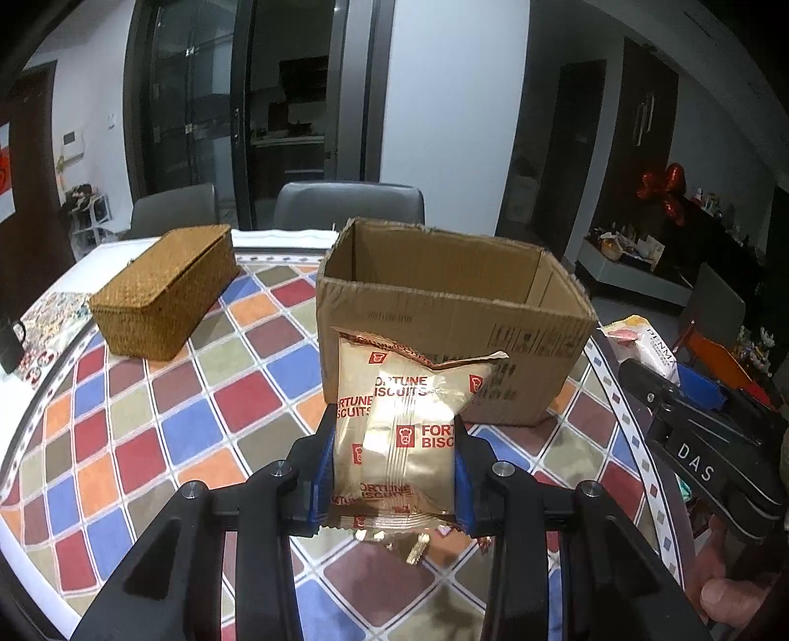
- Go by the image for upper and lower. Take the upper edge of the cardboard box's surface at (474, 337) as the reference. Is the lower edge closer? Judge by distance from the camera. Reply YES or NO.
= NO
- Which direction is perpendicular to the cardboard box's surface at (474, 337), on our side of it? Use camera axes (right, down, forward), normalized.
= [-0.10, 0.60, -0.79]
